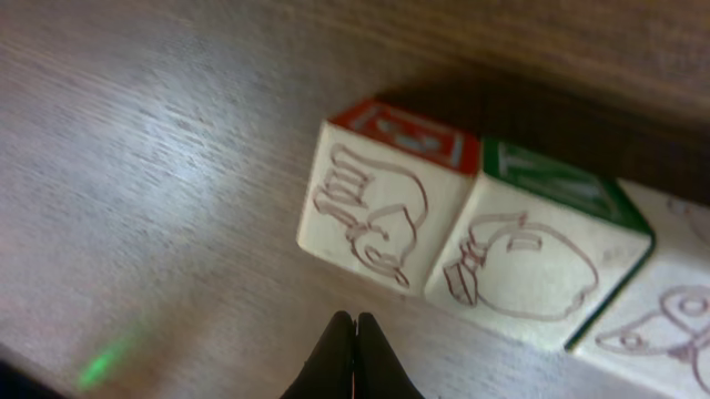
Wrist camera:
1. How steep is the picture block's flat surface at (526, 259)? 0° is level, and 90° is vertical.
1 degree
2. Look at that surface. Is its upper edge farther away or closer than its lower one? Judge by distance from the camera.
closer
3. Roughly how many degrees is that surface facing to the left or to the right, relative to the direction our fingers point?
19 degrees to the left
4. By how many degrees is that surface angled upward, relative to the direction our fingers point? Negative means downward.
0
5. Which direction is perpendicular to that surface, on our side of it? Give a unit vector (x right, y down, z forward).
[-0.32, 0.39, -0.86]
